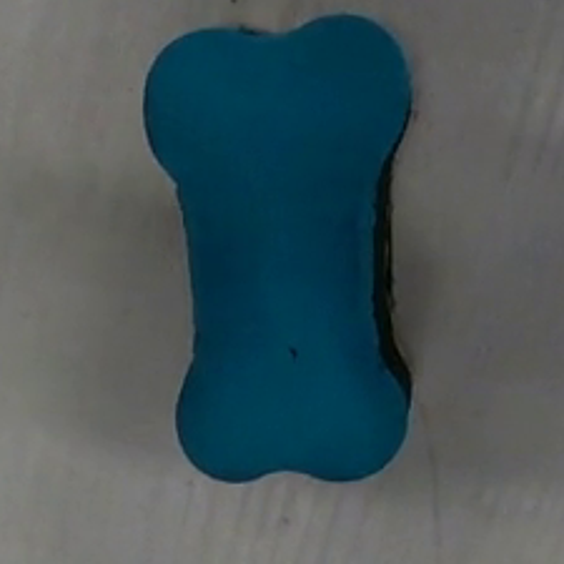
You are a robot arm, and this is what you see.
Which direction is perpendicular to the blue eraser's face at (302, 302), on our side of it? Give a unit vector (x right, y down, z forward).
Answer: [-0.02, 0.19, -0.98]
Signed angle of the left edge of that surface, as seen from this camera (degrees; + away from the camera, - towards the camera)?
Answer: 0
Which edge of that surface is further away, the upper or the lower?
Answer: The lower edge.
